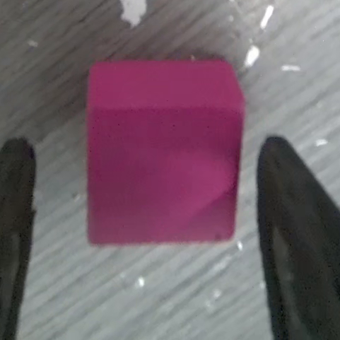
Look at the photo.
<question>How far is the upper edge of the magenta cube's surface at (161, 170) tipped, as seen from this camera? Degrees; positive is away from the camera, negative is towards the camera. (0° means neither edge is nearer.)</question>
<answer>-39</answer>
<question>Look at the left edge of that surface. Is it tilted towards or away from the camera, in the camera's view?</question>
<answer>Towards</answer>
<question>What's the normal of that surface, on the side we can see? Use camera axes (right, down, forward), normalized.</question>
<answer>[0.13, 0.63, -0.77]</answer>
